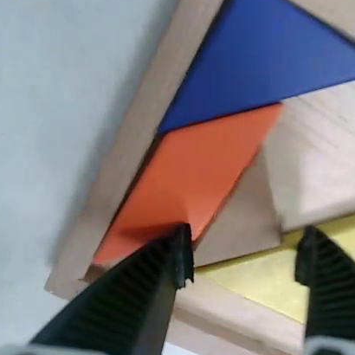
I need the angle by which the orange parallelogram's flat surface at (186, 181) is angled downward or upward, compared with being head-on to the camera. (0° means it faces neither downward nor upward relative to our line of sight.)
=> Downward by 22 deg.
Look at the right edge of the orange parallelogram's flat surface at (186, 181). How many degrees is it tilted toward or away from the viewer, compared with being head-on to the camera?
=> Away from the viewer by 2 deg.
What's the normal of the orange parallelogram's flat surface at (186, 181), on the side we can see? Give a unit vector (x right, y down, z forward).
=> x=0.01, y=0.37, z=-0.93
